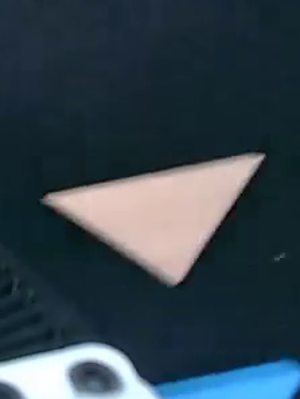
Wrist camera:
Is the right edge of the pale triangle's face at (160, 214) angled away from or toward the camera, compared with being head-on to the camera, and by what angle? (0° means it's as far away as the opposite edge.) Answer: Away by 21 degrees.
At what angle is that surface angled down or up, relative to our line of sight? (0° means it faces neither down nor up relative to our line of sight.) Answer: Down by 9 degrees.
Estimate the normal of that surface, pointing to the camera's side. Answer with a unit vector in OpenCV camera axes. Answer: x=0.35, y=0.13, z=-0.93
